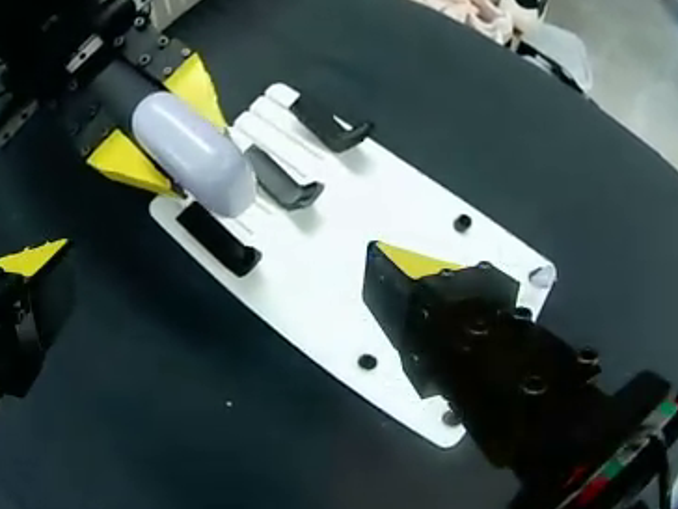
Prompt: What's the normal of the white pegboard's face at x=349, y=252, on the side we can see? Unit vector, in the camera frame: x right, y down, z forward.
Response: x=0.10, y=-0.24, z=-0.97

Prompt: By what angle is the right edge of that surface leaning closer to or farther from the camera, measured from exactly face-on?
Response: farther from the camera by 7 degrees

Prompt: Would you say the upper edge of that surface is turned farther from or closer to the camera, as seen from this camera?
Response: farther from the camera

